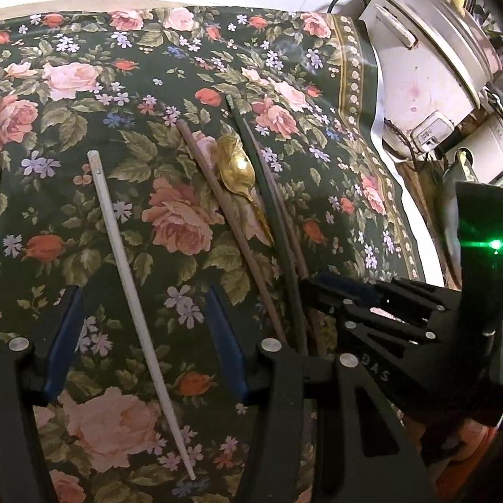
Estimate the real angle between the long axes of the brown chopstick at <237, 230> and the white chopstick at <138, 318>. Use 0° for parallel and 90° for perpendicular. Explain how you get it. Ends: upper <178, 120>; lower <284, 345>
Axis, lower to upper (right, down, forward): x=-0.43, y=-0.90, z=0.04
Other ends: upper <92, 150>; lower <194, 479>
Other axis, lower to upper: x=-0.37, y=-0.92, z=0.09
Result: 5 deg
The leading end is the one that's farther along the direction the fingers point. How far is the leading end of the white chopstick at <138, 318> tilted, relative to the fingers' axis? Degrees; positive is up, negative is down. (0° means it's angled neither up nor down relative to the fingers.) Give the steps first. Ends: upper <92, 150>; lower <194, 479>
Axis, lower to upper (right, down, forward): x=-0.37, y=-0.92, z=0.09
Fingers: x=-0.37, y=-0.36, z=0.86
Result: 55
